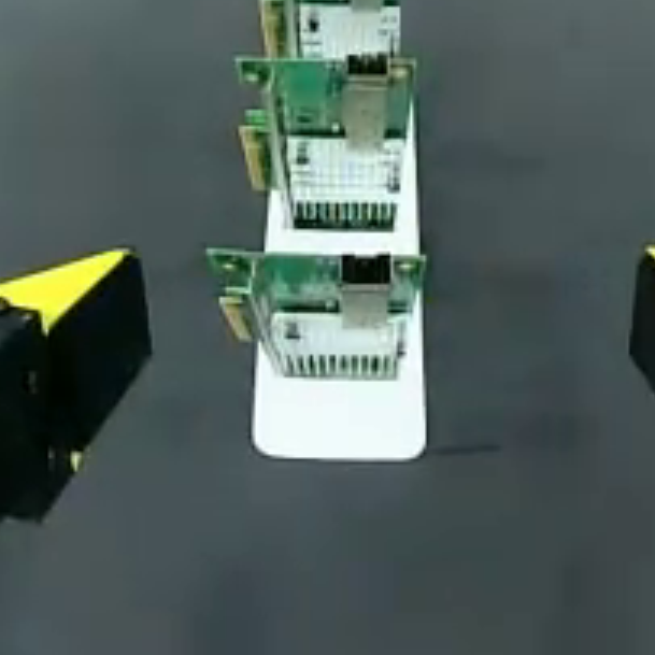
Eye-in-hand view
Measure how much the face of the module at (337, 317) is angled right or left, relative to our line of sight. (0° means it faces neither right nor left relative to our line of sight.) 2 degrees left
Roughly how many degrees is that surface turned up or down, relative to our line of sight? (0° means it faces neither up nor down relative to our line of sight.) 67 degrees down
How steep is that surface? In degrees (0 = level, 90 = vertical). 85 degrees
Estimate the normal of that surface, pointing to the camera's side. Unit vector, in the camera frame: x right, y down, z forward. [-0.02, 0.93, -0.37]
